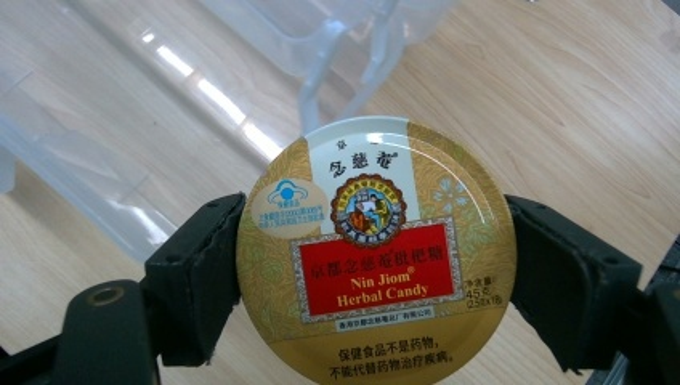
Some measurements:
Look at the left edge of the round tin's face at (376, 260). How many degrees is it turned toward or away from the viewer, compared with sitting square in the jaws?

0 degrees

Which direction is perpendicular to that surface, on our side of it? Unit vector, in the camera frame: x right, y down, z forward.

[0.00, 0.02, -1.00]

